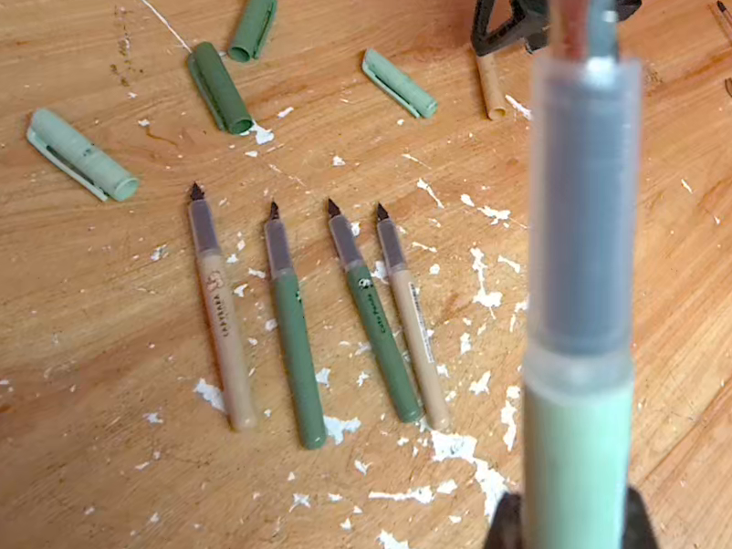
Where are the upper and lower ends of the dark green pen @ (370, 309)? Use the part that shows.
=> (329, 200) and (413, 421)
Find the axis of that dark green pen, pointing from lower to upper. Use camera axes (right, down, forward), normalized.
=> x=-0.36, y=-0.86, z=0.36
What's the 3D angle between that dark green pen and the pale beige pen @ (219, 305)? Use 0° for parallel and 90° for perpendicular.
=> 4 deg
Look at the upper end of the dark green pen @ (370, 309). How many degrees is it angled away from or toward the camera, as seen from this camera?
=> 19 deg away
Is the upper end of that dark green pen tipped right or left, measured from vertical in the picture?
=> left
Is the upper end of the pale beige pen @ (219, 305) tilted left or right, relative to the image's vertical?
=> left
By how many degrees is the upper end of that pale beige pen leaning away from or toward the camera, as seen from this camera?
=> 24 deg away
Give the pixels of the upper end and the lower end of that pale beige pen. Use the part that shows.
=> (193, 184) and (246, 429)
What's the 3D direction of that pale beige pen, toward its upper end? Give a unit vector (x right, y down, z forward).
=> x=-0.30, y=-0.87, z=0.38
